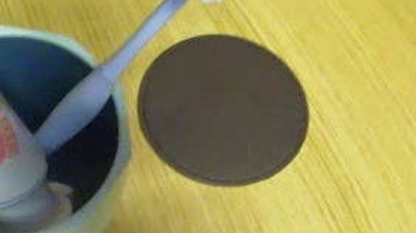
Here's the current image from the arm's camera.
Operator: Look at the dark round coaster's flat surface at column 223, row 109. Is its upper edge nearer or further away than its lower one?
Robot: further away
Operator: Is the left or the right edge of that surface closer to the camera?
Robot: left
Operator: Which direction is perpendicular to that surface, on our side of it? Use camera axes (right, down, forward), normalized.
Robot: [0.23, -0.35, -0.91]
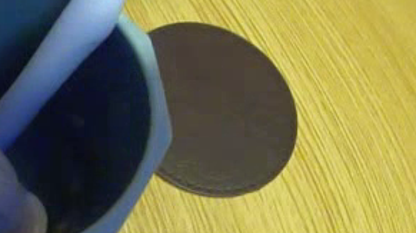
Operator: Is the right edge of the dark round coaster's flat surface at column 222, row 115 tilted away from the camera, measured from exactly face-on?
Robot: yep
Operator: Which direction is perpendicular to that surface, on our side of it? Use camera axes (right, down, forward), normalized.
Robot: [0.42, -0.36, -0.84]
